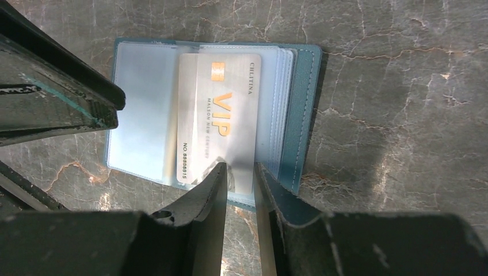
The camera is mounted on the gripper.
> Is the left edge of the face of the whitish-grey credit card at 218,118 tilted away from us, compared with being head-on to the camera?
Yes
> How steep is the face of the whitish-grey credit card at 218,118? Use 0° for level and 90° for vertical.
6°
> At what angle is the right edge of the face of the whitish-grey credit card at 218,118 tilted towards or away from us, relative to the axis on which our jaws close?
Towards by 20°
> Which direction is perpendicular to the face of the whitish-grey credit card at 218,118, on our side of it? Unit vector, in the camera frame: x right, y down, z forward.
(-0.34, 0.13, -0.93)
